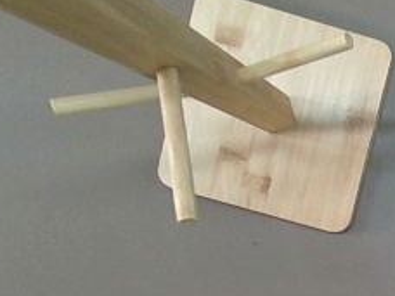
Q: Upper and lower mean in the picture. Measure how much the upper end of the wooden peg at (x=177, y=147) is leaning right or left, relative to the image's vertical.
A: 8° left
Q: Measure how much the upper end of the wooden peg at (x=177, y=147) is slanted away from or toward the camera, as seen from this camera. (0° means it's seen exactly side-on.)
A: 28° away from the camera
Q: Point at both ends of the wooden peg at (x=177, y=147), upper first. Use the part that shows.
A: (x=166, y=68) and (x=188, y=221)
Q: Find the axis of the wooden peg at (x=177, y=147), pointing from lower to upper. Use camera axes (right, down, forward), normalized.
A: x=-0.08, y=-0.88, z=0.46
